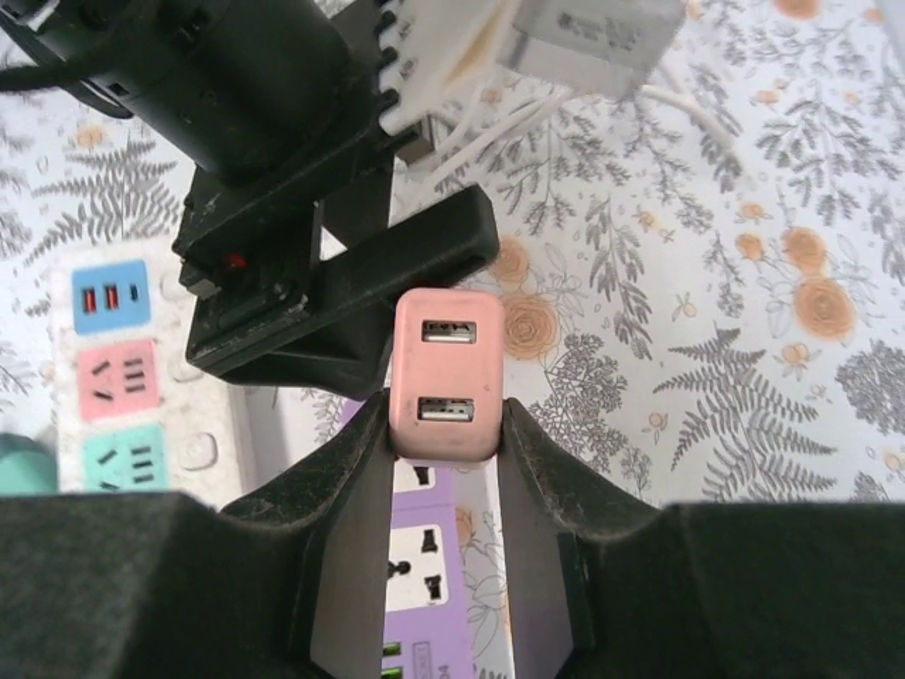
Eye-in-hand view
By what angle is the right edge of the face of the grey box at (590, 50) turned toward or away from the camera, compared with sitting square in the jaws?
Away from the camera by 5 deg
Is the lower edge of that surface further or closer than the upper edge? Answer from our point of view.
Further
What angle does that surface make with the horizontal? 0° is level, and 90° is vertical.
62 deg
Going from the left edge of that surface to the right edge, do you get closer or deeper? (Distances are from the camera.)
Deeper
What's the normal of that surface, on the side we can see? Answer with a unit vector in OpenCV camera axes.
x=0.08, y=0.70, z=-0.71
